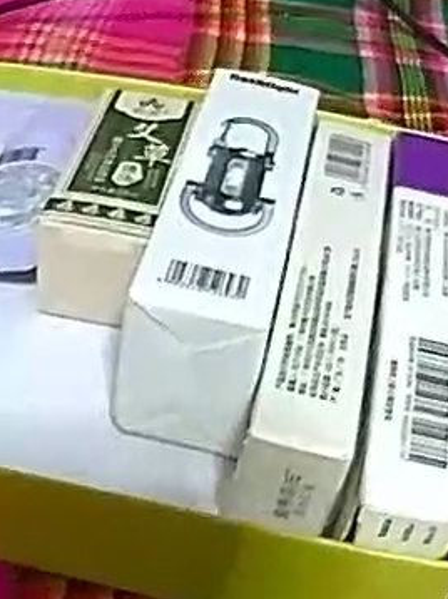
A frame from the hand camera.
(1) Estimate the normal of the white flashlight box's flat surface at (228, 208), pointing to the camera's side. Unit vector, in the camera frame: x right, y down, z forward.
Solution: [0.16, -0.74, -0.65]
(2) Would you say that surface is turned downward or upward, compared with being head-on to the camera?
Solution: upward
